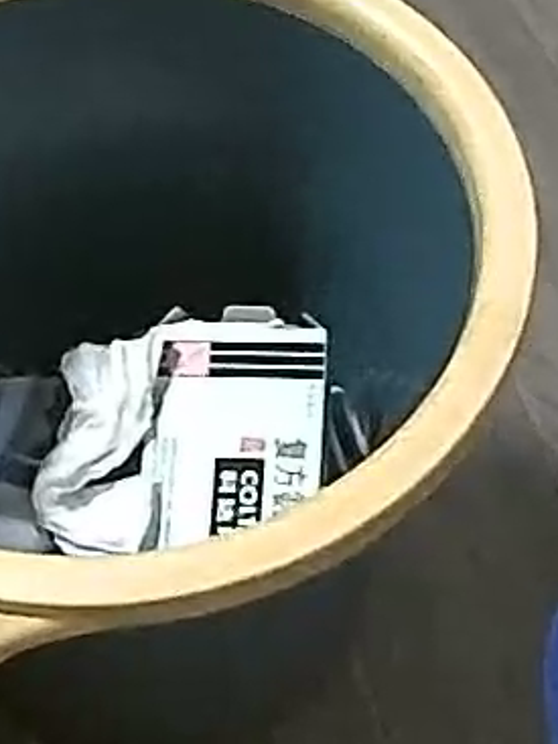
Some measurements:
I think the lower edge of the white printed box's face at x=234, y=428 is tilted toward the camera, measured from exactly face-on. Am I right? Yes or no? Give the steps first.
Normal (right, down, forward): (-0.08, -0.23, -0.97)
Result: Yes.
